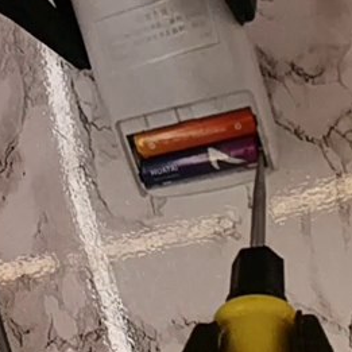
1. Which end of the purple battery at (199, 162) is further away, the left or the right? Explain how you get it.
Ends: right (258, 150); left (140, 175)
Axis, left to right (right, down, forward): (0.94, -0.20, -0.29)
Result: left
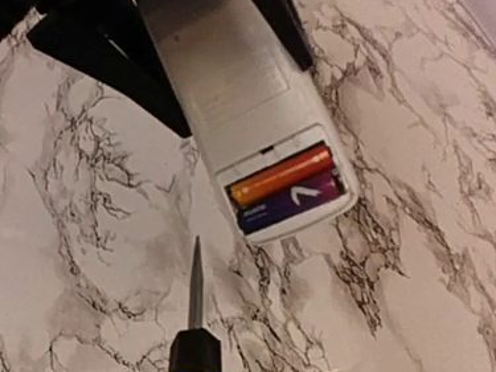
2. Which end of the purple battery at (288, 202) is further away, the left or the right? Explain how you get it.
Ends: right (338, 179); left (238, 225)
Axis, left to right (right, down, forward): (0.86, -0.41, -0.31)
Result: left
